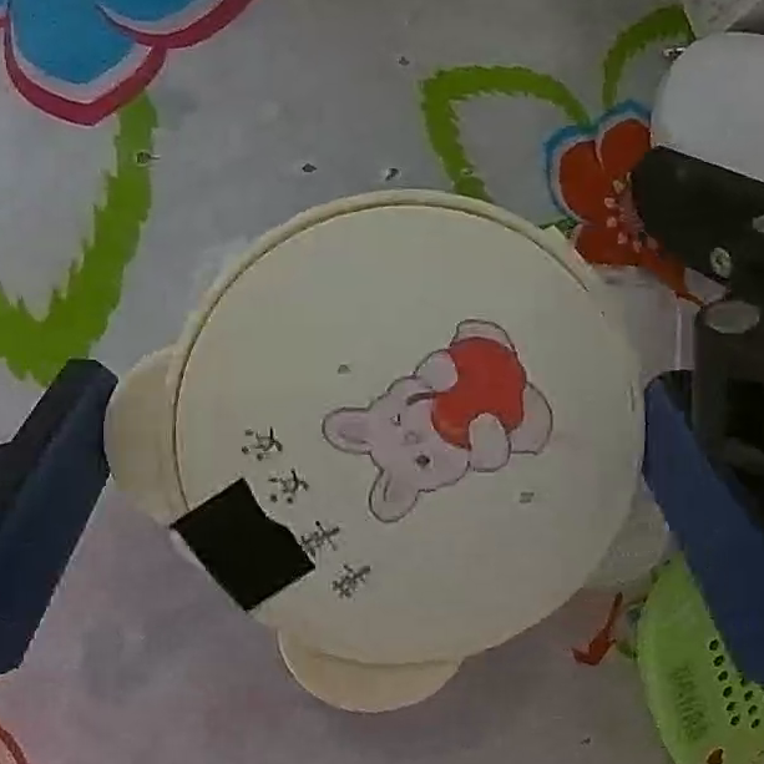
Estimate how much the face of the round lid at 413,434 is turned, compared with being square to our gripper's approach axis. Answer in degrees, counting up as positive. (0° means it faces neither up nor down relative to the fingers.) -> 32
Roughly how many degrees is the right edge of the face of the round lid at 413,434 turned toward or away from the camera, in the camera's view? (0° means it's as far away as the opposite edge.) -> 7 degrees away
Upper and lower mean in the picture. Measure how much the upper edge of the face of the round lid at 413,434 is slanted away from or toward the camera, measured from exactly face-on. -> 4 degrees toward
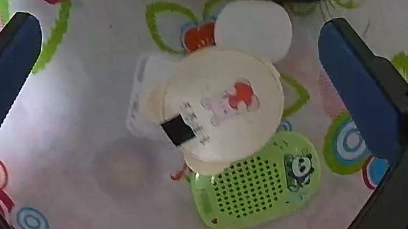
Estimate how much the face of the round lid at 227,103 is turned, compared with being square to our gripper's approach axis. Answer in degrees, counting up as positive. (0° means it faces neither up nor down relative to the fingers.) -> 41
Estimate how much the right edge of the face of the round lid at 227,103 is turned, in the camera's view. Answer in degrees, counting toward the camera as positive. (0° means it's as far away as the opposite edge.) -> -10
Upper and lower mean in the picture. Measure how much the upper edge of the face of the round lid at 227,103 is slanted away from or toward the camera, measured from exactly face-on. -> 5 degrees toward
